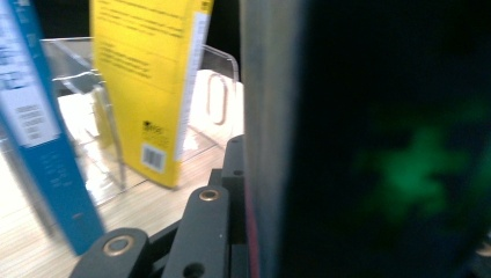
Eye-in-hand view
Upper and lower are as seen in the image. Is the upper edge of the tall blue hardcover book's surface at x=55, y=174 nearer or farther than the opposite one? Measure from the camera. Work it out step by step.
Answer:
Normal (right, down, forward): (0.61, 0.48, -0.63)
Result: nearer
